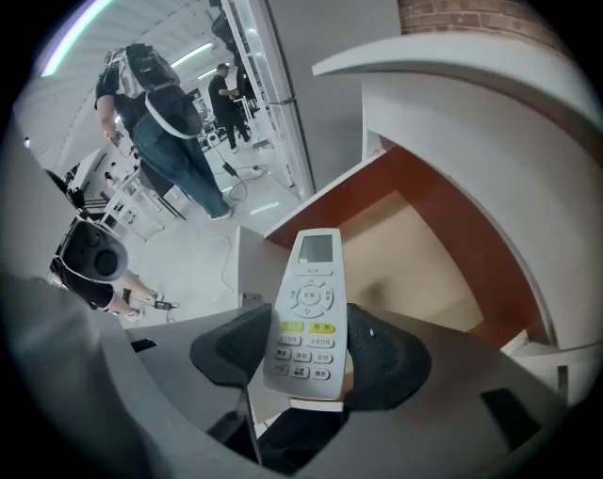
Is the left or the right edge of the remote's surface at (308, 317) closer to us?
right
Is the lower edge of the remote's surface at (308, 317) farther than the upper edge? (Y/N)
N
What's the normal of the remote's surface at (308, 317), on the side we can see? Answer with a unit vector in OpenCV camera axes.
x=-0.19, y=-0.66, z=-0.73
